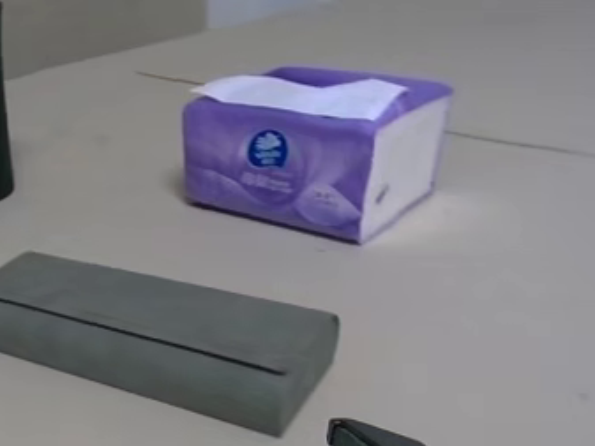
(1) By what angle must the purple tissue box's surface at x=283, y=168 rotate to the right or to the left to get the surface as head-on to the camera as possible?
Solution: turn it right by 31 degrees
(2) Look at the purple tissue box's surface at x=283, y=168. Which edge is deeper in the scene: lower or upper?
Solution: lower
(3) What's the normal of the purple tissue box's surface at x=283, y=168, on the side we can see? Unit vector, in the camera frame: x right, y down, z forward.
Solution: [-0.49, 0.28, -0.83]
